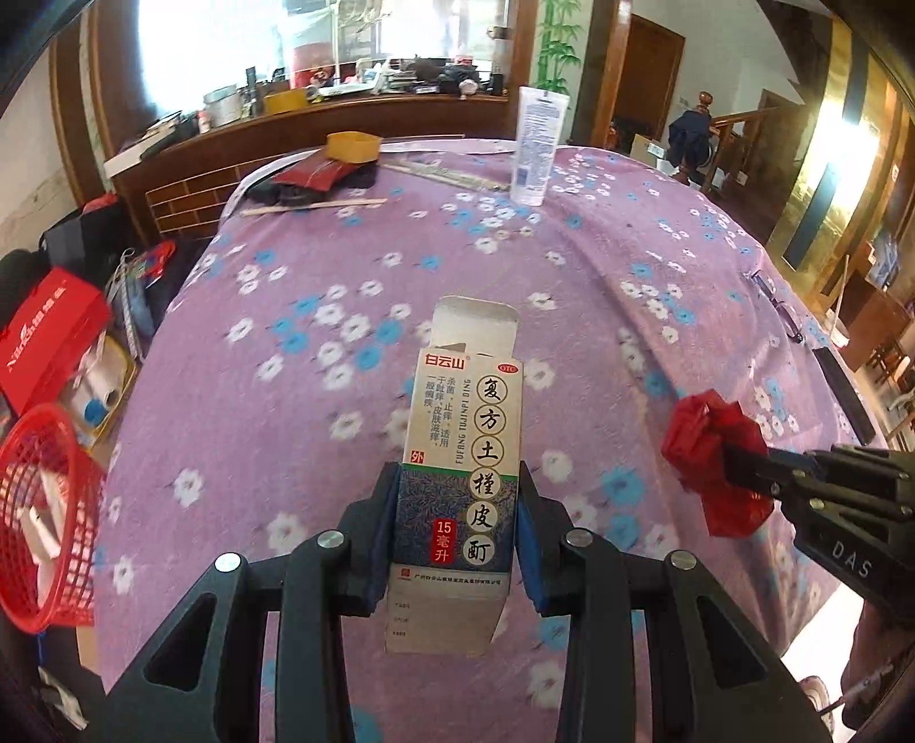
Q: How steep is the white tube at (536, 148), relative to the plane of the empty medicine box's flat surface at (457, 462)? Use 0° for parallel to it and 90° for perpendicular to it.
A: 71 degrees
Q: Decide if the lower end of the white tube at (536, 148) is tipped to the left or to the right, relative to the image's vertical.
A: left
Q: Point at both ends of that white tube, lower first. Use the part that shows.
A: (526, 206) and (544, 90)
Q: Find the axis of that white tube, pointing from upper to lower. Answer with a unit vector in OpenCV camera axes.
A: (-0.07, 0.70, 0.71)
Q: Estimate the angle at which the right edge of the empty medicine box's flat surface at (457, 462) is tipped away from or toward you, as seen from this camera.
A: away by 6 degrees
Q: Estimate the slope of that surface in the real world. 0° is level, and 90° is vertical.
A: 13 degrees
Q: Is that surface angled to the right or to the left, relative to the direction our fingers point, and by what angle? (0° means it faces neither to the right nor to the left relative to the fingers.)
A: right by 6 degrees
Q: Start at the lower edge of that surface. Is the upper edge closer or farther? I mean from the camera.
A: farther
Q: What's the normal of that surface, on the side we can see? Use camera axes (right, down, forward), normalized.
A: (0.11, -0.43, -0.90)
